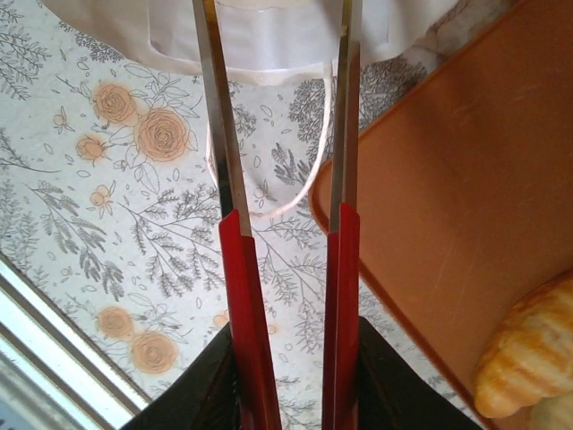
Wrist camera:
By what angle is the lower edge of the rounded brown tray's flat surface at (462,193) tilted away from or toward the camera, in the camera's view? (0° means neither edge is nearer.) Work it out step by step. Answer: Normal (right, down, forward): (0.03, 0.17, -0.98)
Result: 8° away.
